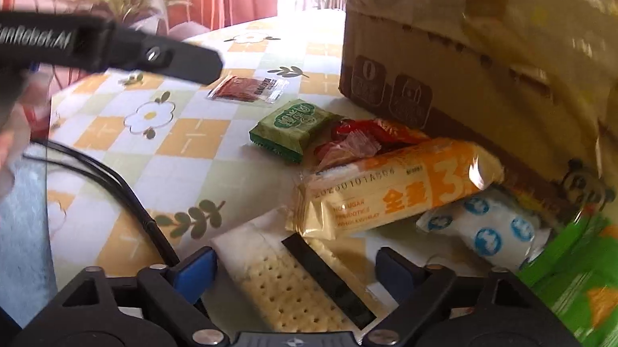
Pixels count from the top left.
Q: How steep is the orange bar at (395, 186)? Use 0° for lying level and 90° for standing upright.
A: 14 deg
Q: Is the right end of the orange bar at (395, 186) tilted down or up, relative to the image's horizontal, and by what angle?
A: 17 deg up
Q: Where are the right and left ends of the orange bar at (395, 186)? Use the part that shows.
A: (498, 153) and (291, 217)
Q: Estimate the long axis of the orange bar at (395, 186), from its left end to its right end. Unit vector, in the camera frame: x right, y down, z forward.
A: (0.96, -0.27, -0.02)
